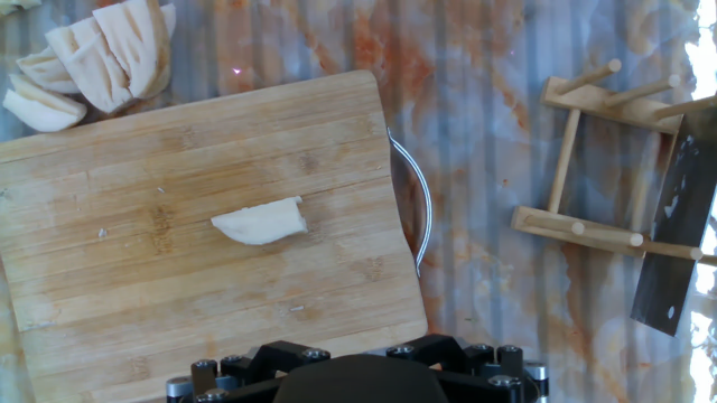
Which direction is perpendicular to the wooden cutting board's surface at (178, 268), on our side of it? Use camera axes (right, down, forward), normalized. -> [0.02, 0.00, -1.00]
